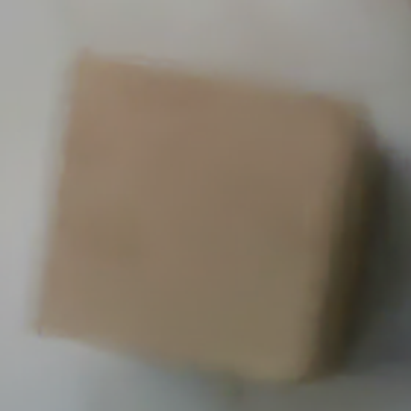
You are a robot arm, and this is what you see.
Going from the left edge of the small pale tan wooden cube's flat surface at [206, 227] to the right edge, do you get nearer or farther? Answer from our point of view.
Nearer
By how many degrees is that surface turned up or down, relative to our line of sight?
5° up
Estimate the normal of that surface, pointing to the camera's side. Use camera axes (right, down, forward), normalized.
x=-0.18, y=-0.11, z=-0.98
